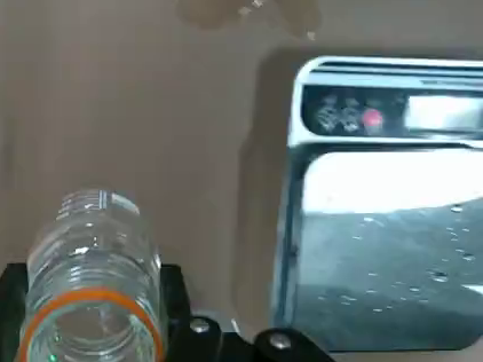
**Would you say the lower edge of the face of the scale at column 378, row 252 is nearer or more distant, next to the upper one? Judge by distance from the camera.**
More distant.

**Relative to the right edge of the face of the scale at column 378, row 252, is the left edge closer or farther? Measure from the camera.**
Closer.

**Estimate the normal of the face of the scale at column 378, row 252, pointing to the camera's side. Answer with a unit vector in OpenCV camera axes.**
[0.27, 0.23, -0.93]

